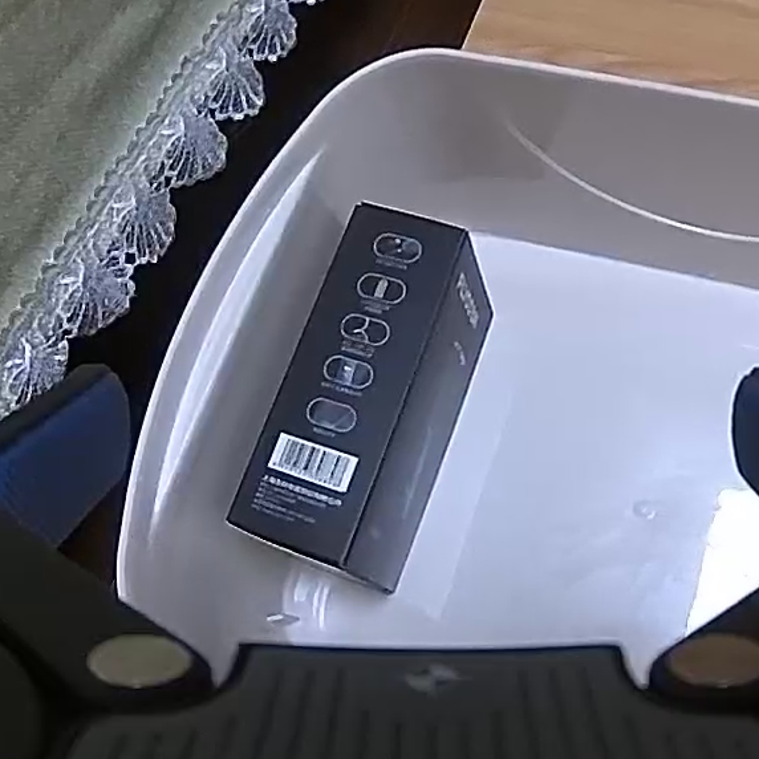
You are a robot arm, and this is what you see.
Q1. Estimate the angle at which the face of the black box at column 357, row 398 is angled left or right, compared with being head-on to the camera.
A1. 3 deg left.

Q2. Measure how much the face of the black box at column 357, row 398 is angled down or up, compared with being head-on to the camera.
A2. 15 deg up.

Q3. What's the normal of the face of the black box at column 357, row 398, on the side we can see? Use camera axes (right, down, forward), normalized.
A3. x=-0.03, y=-0.27, z=-0.96

